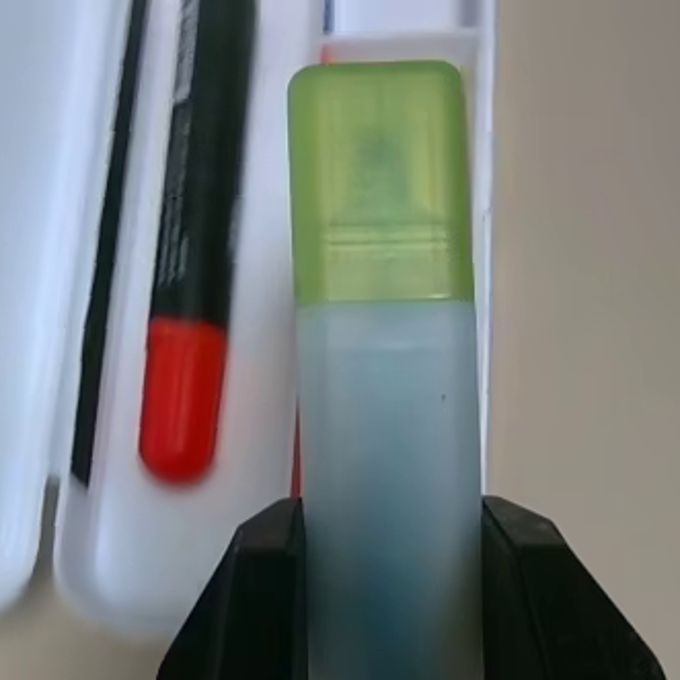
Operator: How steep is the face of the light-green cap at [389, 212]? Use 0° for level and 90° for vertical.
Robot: 13 degrees
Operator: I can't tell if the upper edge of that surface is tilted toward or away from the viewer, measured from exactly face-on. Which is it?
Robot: away from the viewer
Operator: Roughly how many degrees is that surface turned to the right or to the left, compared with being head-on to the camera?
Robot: 5 degrees to the right
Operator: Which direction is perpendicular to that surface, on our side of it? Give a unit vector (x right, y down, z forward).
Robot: (0.02, -0.25, -0.97)
